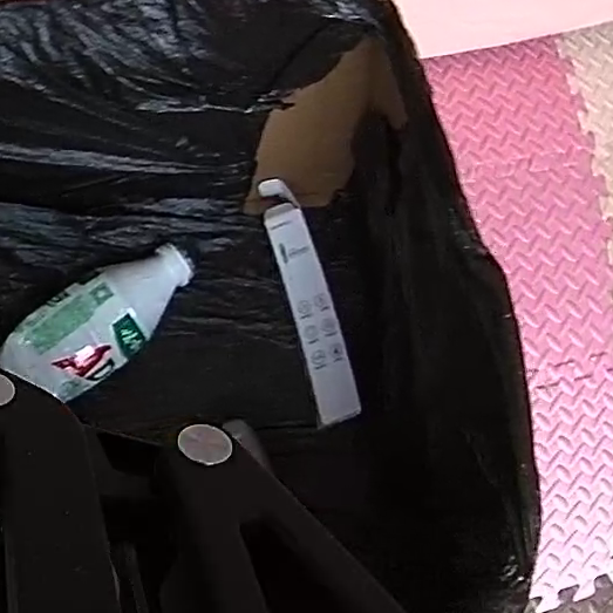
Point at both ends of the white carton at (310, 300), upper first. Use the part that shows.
(268, 181) and (342, 422)
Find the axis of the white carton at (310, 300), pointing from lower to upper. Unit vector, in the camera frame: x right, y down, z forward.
x=-0.34, y=-0.91, z=0.23
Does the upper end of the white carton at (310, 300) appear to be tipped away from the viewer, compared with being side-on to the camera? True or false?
true
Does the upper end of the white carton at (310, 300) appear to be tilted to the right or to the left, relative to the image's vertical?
left
